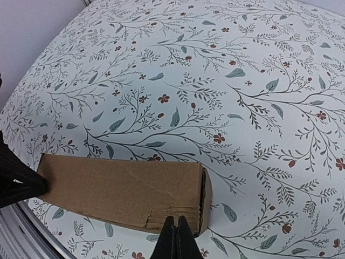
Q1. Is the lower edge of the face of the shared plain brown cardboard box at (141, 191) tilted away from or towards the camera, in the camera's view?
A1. towards

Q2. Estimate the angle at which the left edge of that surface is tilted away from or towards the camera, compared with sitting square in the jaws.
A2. 15 deg away

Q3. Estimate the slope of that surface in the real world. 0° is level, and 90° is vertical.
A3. 5 deg

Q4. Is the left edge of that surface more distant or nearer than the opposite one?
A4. more distant

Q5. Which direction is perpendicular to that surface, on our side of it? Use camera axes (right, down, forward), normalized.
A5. (-0.28, -0.49, -0.82)

